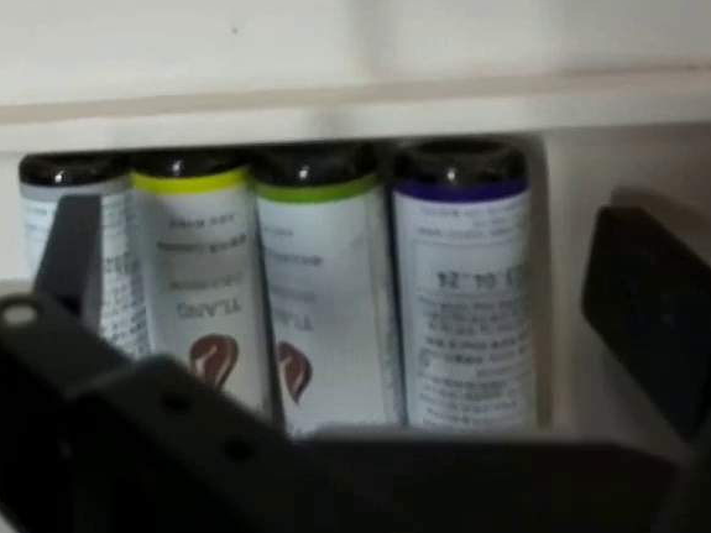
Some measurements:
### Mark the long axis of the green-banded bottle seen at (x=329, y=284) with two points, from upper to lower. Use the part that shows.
(x=312, y=146) and (x=346, y=429)

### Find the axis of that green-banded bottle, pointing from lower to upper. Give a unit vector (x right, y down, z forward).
x=-0.09, y=-0.94, z=-0.33

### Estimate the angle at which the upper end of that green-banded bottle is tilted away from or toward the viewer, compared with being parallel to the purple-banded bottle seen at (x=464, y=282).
0°.

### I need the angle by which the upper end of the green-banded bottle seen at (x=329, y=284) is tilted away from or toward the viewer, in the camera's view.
Toward by 21°.

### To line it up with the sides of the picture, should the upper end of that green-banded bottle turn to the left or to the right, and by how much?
Turn it right by 7°.

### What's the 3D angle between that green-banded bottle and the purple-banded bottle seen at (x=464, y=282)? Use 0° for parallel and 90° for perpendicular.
2°.

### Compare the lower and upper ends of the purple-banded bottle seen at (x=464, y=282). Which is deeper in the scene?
Lower.

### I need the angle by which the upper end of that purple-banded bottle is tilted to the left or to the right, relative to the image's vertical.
Left by 3°.

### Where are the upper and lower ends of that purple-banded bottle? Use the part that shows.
(x=456, y=139) and (x=472, y=433)

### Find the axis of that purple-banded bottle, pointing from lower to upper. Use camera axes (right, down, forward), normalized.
x=-0.06, y=-0.94, z=-0.33

